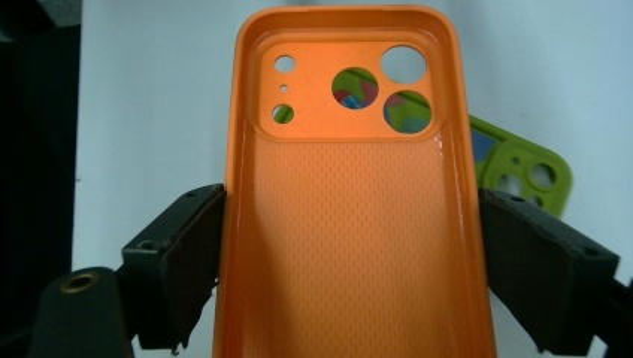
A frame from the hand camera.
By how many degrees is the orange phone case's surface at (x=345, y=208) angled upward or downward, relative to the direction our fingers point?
up by 33°
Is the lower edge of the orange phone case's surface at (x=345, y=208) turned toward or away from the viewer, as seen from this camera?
toward
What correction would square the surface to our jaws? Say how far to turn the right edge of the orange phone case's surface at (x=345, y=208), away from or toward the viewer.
turn it away from the viewer by 1°
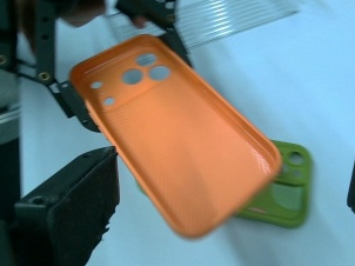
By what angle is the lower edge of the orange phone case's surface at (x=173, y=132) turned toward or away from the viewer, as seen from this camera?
toward by 33°
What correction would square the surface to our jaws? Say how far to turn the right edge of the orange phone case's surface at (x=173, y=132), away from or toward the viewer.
turn it away from the viewer by 2°
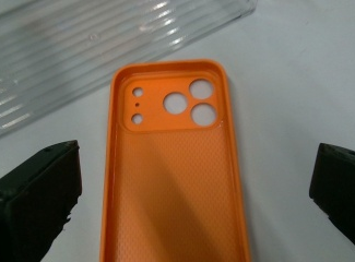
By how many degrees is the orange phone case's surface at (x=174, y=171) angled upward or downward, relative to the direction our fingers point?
up by 41°
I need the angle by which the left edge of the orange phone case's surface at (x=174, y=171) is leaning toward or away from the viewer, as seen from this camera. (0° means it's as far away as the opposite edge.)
away by 4°
